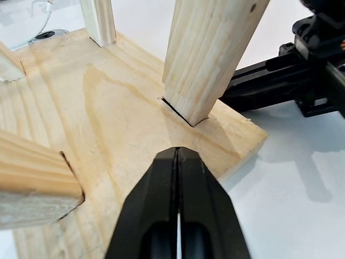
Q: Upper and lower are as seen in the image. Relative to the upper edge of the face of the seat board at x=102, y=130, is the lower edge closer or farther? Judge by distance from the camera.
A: closer
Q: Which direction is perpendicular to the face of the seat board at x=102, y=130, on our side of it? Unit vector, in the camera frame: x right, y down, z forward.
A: (-0.06, -0.59, -0.81)
